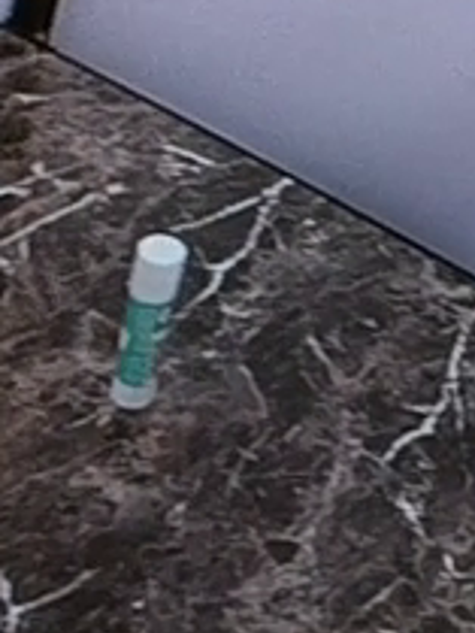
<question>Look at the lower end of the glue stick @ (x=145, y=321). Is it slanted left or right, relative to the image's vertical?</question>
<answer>Left.</answer>
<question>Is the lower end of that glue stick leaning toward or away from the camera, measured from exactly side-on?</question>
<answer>Away.</answer>
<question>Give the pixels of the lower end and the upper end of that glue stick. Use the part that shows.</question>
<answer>(x=127, y=409) and (x=166, y=234)</answer>
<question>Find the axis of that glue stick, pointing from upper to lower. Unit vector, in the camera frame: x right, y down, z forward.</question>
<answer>[-0.22, 0.78, 0.58]</answer>
